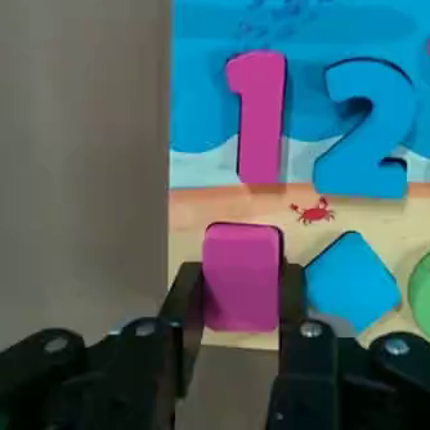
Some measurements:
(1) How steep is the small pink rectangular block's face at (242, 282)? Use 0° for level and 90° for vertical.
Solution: 7°
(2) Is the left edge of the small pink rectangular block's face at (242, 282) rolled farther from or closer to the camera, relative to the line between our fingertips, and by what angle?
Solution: 2° closer
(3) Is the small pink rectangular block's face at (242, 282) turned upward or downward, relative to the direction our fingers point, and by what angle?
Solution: 2° down
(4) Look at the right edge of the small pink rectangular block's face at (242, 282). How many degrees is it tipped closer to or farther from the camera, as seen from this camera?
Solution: 2° closer
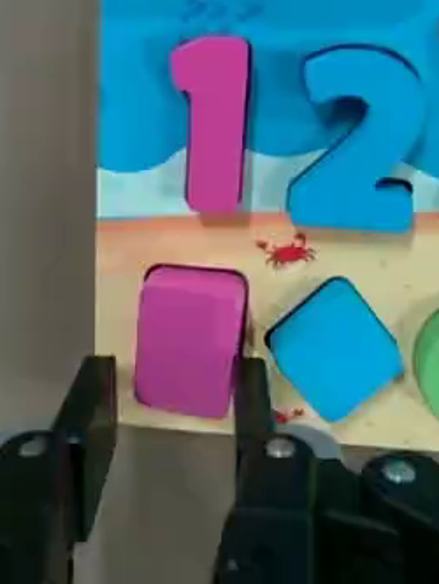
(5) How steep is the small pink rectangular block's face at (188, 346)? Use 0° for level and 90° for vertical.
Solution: 3°
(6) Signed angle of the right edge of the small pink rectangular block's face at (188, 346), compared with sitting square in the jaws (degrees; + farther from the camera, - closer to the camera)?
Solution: -6
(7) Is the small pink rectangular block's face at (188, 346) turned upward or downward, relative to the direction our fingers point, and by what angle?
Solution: 5° down
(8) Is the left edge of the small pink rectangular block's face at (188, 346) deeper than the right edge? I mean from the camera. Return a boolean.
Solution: true
